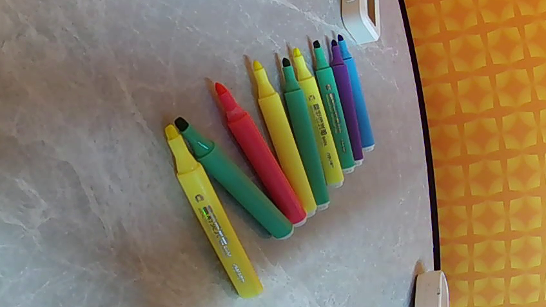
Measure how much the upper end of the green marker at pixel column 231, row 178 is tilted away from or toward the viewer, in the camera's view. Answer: Toward the viewer by 38 degrees.
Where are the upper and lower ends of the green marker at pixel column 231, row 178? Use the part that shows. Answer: column 174, row 120 and column 289, row 236
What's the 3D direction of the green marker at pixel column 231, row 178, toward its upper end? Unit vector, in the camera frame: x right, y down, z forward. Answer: x=-0.51, y=-0.61, z=-0.61
